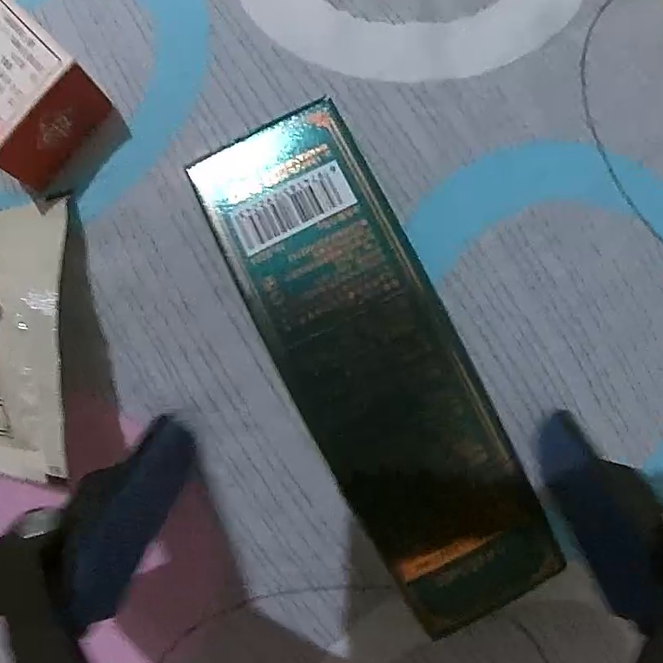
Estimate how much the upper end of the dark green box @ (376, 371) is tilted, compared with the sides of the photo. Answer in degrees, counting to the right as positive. -27
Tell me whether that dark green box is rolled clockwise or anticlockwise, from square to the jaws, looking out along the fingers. anticlockwise
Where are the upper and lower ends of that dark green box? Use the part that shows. (257, 129) and (499, 607)
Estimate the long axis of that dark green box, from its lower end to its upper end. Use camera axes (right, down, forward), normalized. x=-0.44, y=-0.90, z=0.04
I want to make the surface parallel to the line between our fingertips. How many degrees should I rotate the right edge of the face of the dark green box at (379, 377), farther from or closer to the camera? turn it 1° farther from the camera
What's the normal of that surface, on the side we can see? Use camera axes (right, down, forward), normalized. x=-0.09, y=0.00, z=-1.00
